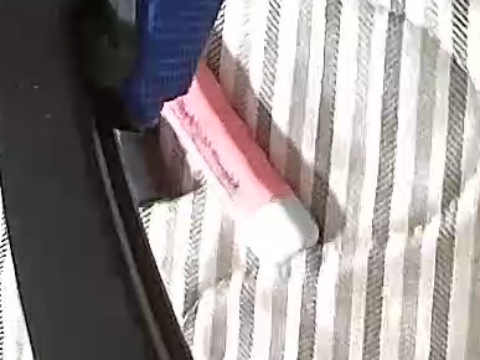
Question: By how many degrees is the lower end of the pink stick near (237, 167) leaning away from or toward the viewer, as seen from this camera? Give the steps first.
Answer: Ends: lower (298, 256); upper (182, 75)
Axis, upper to lower (right, down, forward): x=0.49, y=0.86, z=-0.12
Result: Toward the viewer by 8°.

